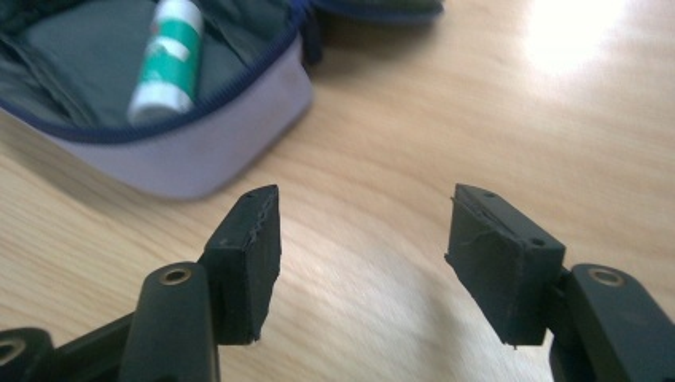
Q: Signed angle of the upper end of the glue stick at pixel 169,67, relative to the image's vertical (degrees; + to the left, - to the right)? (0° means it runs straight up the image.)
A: -16
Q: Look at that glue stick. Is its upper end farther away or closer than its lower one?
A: Farther away
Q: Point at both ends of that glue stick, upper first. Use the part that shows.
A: 189,1 and 151,130
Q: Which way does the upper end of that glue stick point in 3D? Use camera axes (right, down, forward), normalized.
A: x=-0.11, y=-0.81, z=0.58
